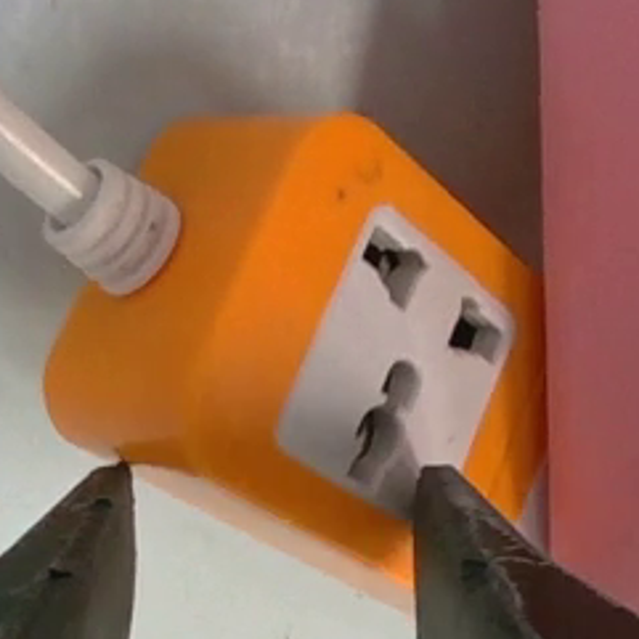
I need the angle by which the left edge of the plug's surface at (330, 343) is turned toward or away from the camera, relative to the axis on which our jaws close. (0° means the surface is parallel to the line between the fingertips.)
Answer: 40 degrees toward.
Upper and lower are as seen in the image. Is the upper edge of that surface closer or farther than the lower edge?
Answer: Closer.
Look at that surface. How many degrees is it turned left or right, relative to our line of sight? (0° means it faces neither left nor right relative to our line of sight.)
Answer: 42 degrees right.
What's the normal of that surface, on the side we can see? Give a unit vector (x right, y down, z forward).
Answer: x=0.66, y=0.11, z=-0.74
